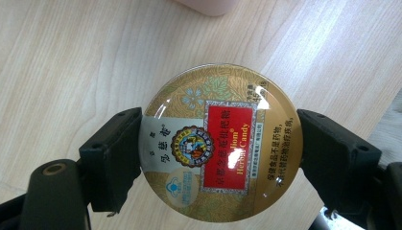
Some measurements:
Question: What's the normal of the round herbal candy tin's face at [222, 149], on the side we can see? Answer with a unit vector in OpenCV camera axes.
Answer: (-0.03, 0.16, -0.99)

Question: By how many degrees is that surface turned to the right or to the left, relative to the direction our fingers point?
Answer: left by 3°

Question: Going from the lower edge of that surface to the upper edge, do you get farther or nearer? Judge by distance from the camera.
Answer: nearer

